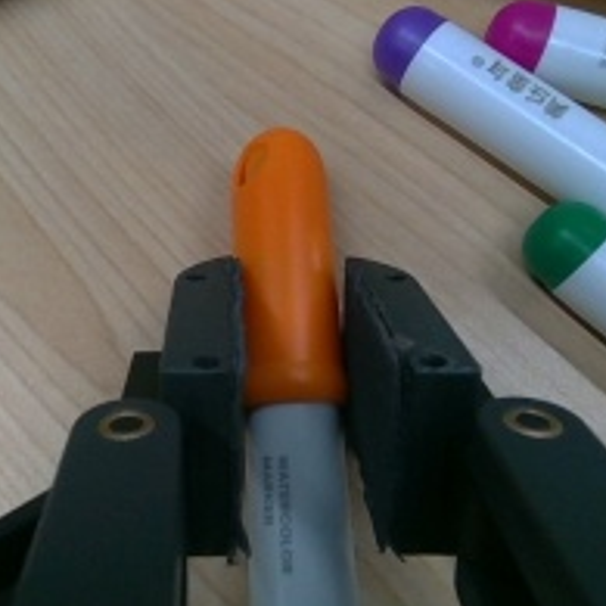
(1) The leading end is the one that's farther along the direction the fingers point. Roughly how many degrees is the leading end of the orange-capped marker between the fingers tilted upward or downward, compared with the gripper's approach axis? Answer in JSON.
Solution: {"direction": "up", "degrees": 47}
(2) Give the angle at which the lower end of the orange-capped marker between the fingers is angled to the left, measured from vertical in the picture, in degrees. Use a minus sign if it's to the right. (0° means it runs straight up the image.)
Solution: -5
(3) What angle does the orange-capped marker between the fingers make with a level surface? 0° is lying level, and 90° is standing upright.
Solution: 3 degrees.
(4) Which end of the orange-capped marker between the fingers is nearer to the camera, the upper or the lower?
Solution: The lower end.
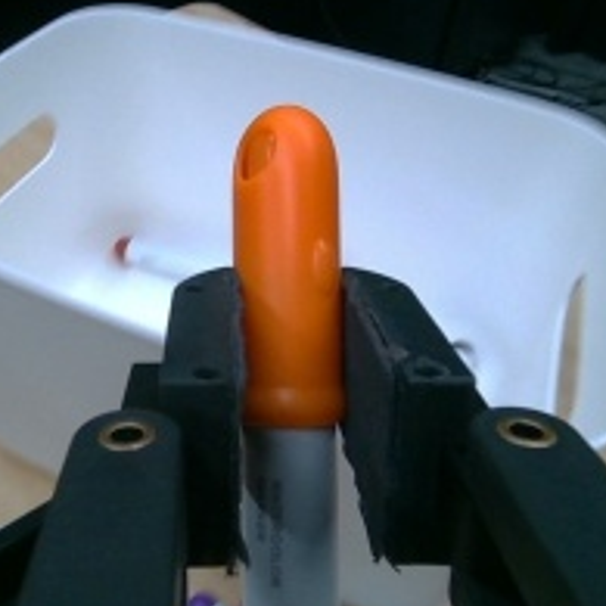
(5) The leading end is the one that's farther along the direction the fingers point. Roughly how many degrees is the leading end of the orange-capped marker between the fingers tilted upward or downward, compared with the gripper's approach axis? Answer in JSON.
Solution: {"direction": "up", "degrees": 65}
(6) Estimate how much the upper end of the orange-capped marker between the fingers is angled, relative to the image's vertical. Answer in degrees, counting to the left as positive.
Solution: 1
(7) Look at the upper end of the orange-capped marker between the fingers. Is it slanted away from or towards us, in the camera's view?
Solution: Away.
